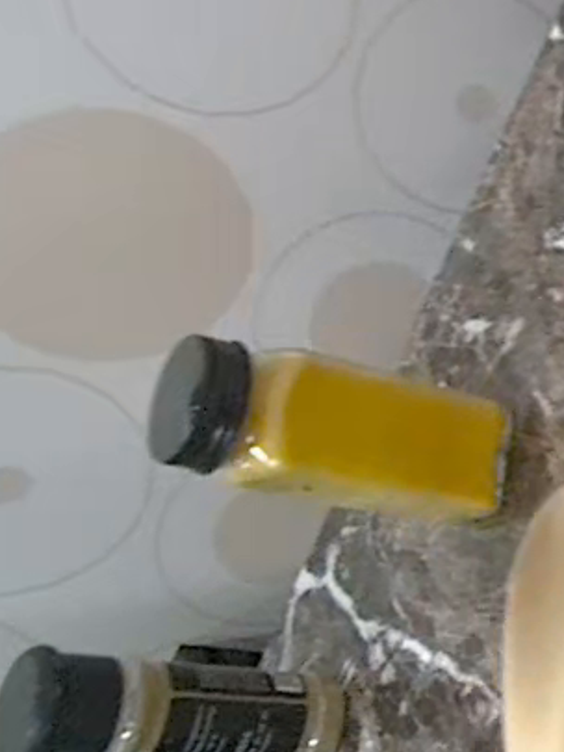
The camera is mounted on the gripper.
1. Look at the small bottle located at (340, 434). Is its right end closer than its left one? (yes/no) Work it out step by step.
Ends: right (505, 475); left (154, 389)
Axis, left to right (right, down, forward): (0.91, 0.26, 0.32)
Result: No
